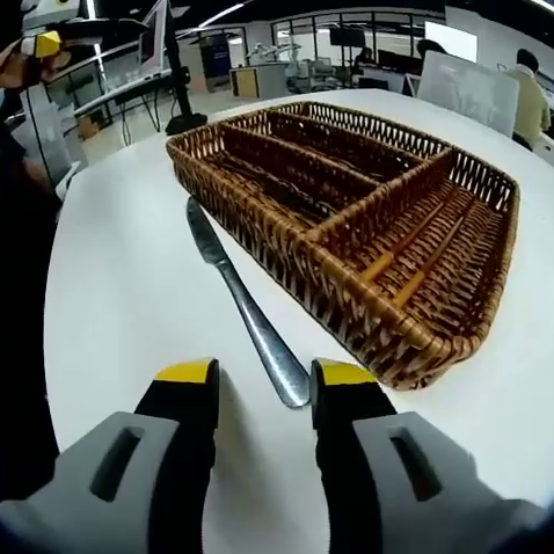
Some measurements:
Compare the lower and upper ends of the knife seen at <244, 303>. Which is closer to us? the lower end
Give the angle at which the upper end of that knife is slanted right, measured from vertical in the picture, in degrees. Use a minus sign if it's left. -31
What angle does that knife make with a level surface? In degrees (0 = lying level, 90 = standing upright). 1 deg
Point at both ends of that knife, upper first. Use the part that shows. <186, 199> and <307, 403>
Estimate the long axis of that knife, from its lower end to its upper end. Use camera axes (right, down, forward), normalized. x=-0.50, y=-0.66, z=0.56
